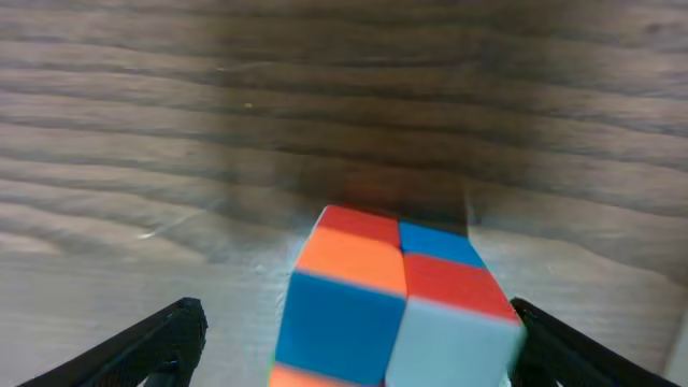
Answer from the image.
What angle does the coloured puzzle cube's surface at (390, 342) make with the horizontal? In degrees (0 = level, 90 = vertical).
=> 2°
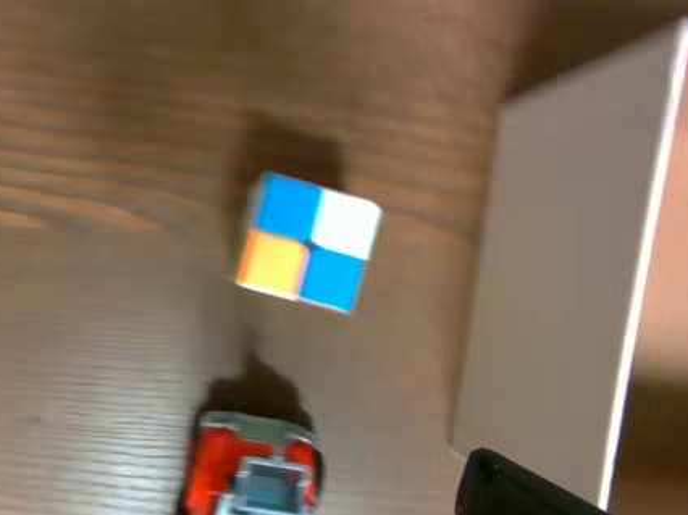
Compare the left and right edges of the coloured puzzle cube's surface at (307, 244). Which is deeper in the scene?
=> right
